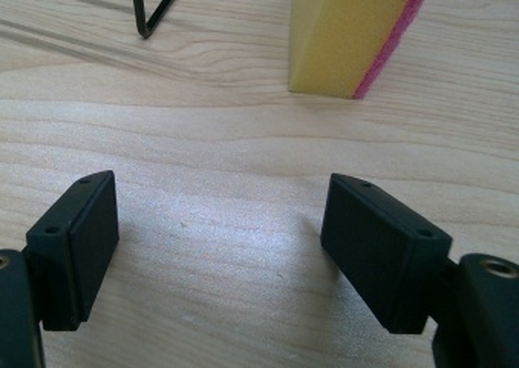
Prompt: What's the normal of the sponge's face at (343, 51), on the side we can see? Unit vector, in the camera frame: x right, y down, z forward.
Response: (-0.05, 0.88, -0.47)

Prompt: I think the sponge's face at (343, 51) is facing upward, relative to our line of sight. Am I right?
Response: no

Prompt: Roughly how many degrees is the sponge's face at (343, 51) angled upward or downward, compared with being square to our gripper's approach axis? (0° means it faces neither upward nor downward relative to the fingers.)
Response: down by 45 degrees

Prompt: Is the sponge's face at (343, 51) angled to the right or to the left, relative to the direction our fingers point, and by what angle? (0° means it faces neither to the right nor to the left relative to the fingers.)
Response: left by 11 degrees

